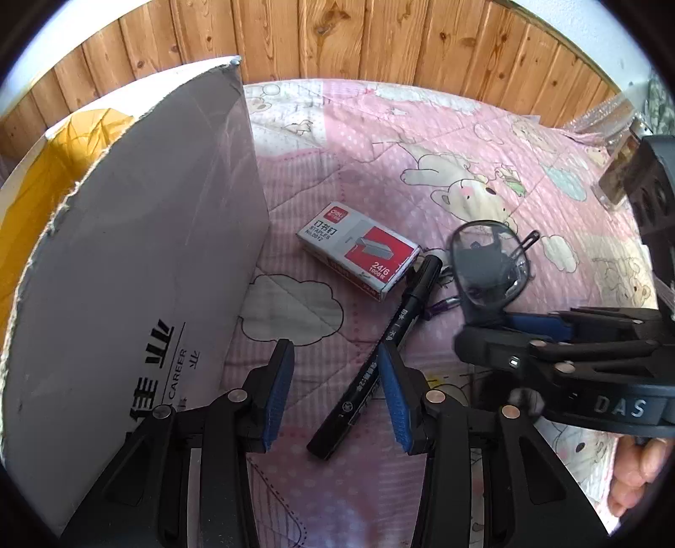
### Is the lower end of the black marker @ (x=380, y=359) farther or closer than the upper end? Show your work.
Ends: lower (x=314, y=455); upper (x=436, y=256)
Axis, upper to lower (right, down, forward): [-0.55, 0.76, -0.35]
Result: closer

